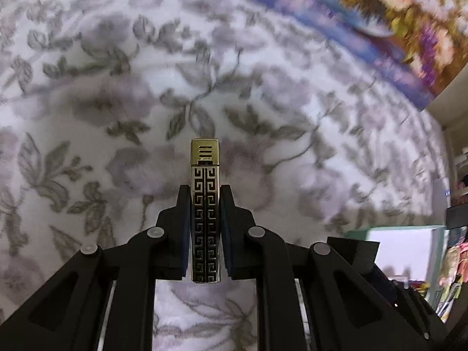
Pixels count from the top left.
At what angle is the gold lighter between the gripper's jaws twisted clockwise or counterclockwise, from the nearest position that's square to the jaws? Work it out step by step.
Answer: Ends: upper <204, 138>; lower <206, 282>
Axis, lower to upper (right, down, forward): (-0.04, -0.99, 0.14)
Fingers: (-0.15, -0.43, 0.89)
Result: counterclockwise by 1 degree
